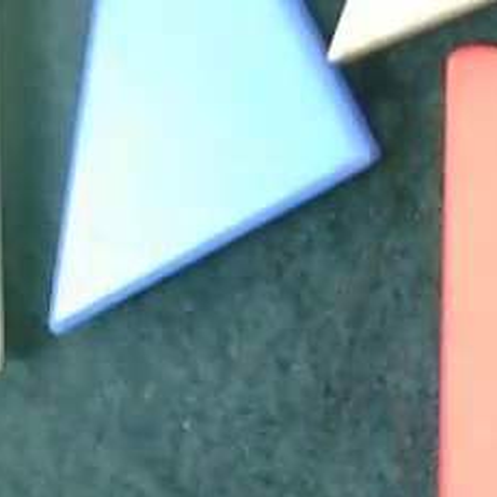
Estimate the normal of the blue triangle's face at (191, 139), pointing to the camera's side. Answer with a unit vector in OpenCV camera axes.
[-0.28, 0.12, -0.95]

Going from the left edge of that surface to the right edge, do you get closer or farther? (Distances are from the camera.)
Closer.

